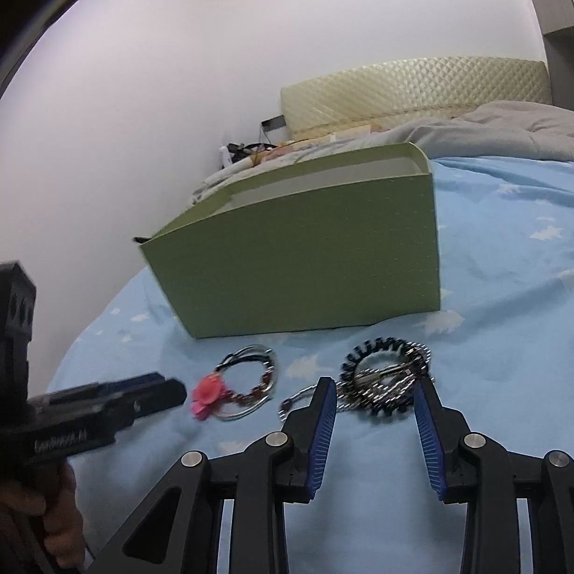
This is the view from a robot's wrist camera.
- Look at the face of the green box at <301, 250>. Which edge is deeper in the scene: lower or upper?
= The lower edge
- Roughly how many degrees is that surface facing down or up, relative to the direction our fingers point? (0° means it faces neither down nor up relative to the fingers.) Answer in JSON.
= {"direction": "down", "degrees": 22}
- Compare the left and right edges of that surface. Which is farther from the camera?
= The left edge
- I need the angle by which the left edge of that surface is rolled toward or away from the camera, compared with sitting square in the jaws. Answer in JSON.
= {"direction": "away", "degrees": 4}
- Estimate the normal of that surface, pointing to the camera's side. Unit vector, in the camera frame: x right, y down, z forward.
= (-0.31, 0.53, -0.79)
